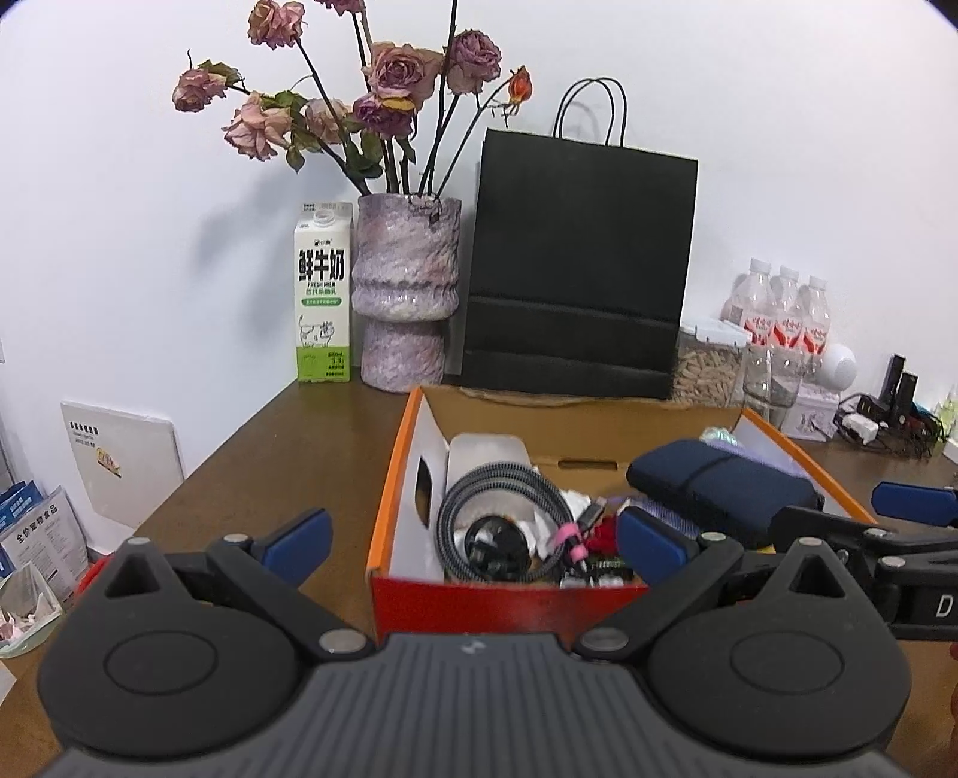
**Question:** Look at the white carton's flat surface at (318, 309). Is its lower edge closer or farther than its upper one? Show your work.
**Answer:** Normal (right, down, forward): [0.19, 0.35, -0.92]
Result: Farther

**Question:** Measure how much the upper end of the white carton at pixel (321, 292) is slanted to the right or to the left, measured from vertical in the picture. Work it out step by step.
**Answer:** Ends: upper (323, 202); lower (324, 382)
Result: 1° left

